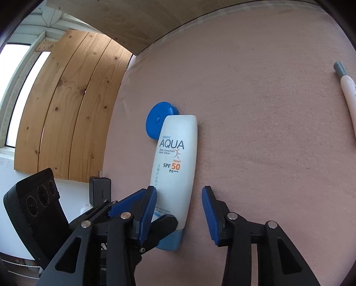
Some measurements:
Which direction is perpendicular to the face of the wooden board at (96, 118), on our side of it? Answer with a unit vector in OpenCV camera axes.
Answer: [0.59, -0.06, -0.81]
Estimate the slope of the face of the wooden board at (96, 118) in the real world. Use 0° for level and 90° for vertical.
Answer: 76 degrees
